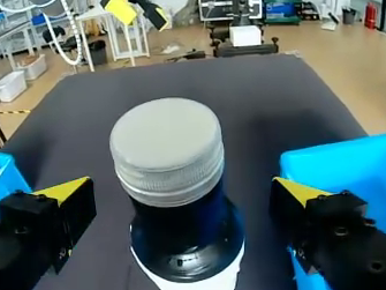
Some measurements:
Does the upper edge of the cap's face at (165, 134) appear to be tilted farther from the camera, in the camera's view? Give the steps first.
Normal (right, down, forward): x=-0.10, y=-0.75, z=-0.65
Result: Yes.
